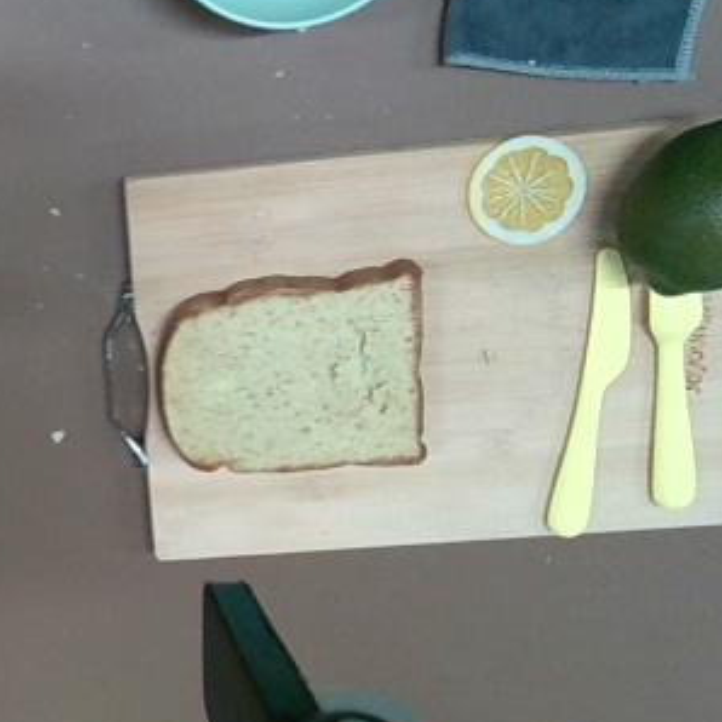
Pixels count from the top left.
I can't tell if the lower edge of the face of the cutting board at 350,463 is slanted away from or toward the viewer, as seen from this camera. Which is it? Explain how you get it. Normal (right, down, forward): [0.29, 0.37, -0.88]
Result: Away from the viewer.
